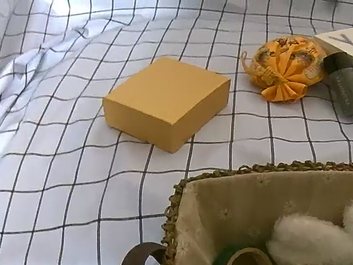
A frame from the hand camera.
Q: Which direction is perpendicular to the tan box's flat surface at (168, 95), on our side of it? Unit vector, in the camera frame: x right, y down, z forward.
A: [-0.05, -0.73, -0.68]
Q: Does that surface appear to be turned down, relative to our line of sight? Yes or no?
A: No
